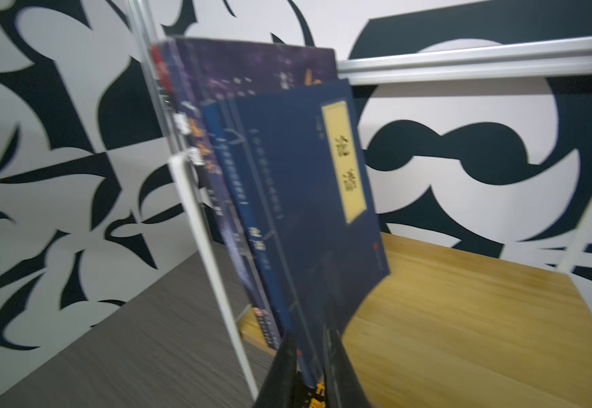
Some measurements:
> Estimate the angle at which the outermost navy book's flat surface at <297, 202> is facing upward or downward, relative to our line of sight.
1 degree downward
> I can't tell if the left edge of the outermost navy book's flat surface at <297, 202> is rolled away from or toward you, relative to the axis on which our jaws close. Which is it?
toward me
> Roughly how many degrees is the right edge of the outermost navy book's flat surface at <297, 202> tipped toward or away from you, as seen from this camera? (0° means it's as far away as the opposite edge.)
43 degrees away from me
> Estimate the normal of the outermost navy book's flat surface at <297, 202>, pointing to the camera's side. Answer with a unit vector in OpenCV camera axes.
[0.68, 0.02, -0.74]
